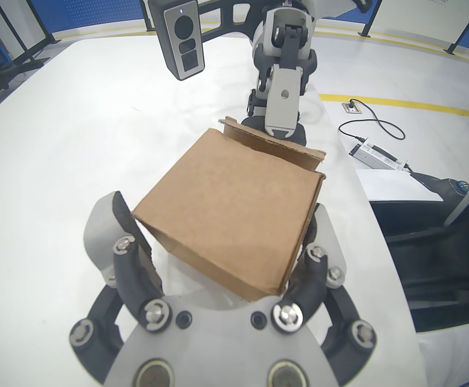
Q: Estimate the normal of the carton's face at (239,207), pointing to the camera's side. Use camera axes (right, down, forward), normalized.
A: [0.11, -0.52, -0.85]
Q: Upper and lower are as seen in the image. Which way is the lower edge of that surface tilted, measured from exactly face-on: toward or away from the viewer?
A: toward
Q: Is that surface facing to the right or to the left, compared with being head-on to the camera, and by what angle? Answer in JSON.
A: {"direction": "right", "degrees": 9}
